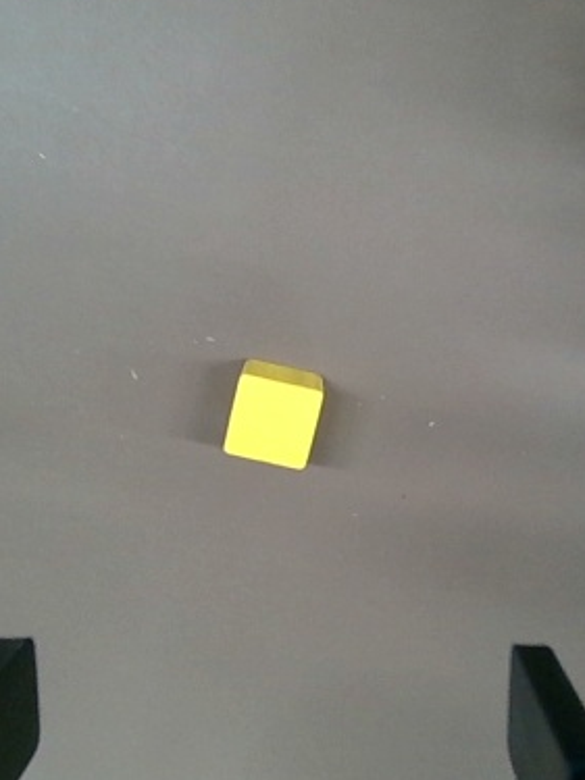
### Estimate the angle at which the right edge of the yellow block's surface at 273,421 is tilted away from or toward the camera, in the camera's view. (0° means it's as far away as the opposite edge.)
4 degrees toward.

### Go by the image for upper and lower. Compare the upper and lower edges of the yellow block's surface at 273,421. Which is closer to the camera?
Upper.

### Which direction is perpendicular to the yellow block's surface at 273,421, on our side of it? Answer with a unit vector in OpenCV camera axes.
[-0.05, 0.20, -0.98]

